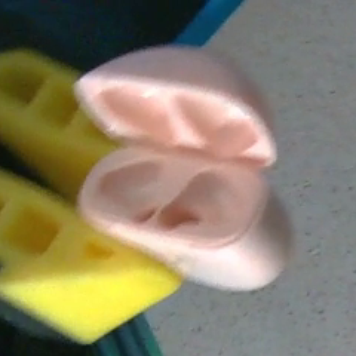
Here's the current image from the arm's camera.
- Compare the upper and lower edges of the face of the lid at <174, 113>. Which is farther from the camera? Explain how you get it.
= Normal (right, down, forward): (-0.53, 0.71, -0.46)
Result: Lower
